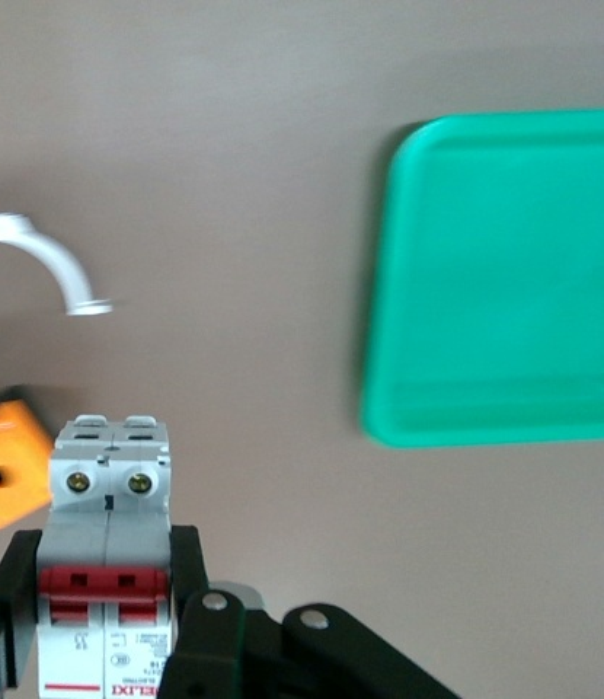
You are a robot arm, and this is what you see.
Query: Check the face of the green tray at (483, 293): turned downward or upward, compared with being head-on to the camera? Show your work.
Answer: Normal (right, down, forward): [0.29, 0.36, -0.89]
Result: Down.
